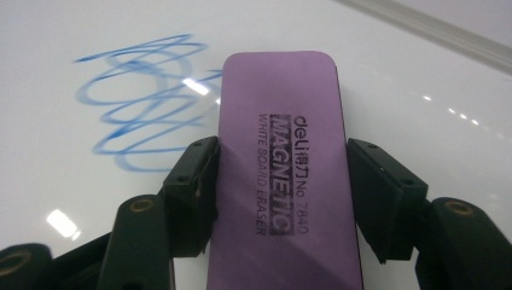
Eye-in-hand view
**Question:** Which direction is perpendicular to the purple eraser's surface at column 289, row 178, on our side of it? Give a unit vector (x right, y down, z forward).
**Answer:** [-0.04, -0.33, -0.94]

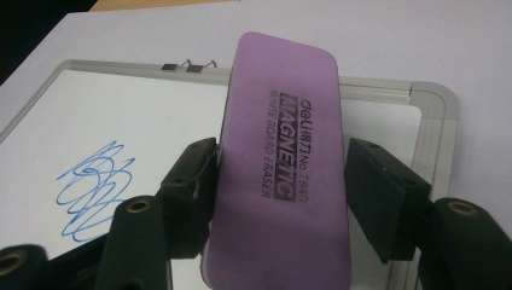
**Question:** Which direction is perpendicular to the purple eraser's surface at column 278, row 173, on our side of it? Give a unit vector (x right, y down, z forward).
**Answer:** [0.15, -0.39, -0.91]

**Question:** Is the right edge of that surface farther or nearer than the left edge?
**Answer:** farther

